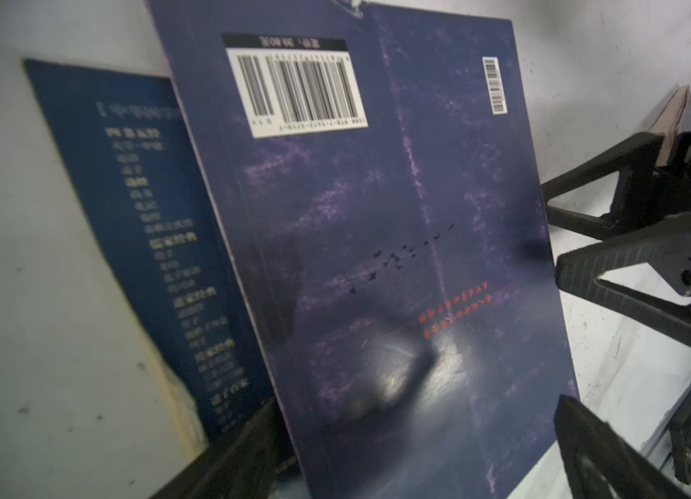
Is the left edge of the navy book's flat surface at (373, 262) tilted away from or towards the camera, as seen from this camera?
towards
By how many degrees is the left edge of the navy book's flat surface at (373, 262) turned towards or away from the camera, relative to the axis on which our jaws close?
31° towards
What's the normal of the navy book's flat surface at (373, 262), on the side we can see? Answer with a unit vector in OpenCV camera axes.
(0.30, -0.02, -0.95)
